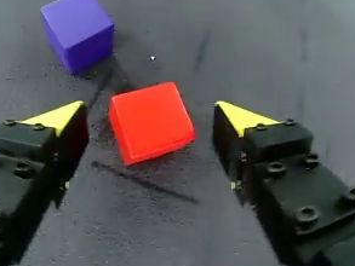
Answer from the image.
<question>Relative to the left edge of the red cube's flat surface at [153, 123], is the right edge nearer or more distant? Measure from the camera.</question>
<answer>More distant</answer>
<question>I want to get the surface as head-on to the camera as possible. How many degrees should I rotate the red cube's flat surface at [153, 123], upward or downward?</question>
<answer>Turn it 14 degrees downward</answer>
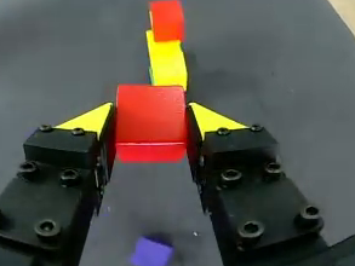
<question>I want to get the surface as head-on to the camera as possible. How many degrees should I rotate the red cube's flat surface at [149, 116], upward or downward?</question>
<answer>Turn it 23 degrees downward</answer>
